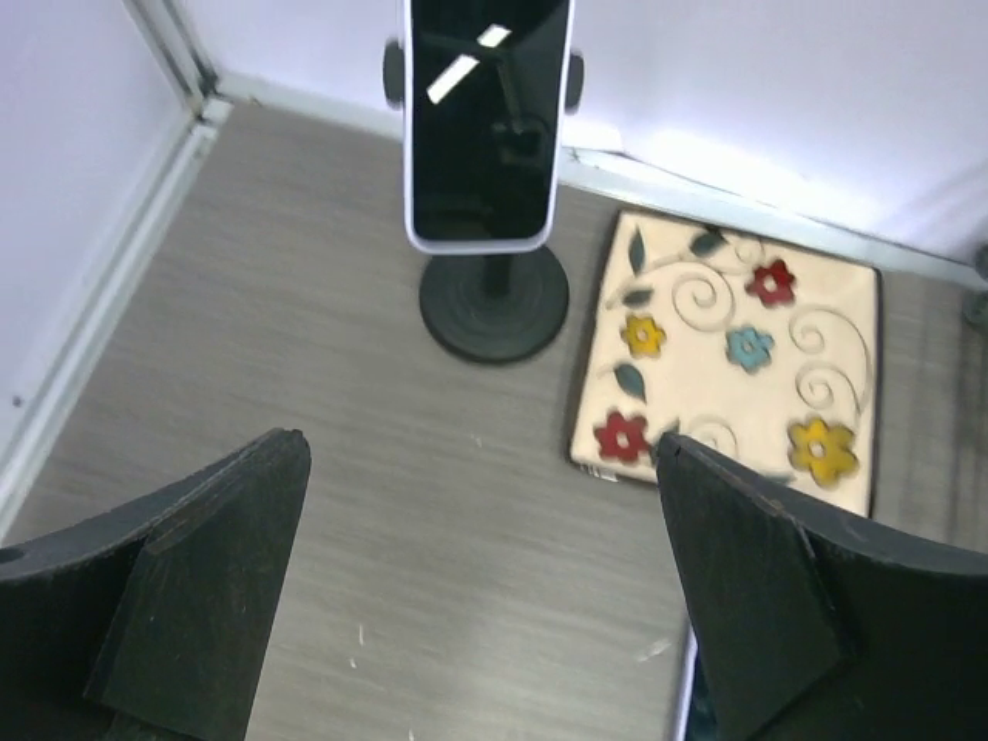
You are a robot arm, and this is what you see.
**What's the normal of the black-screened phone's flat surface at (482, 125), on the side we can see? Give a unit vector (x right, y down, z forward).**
[0.15, 0.58, -0.80]

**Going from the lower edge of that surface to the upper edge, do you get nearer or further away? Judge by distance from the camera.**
Nearer

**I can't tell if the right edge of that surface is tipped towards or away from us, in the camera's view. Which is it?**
Away

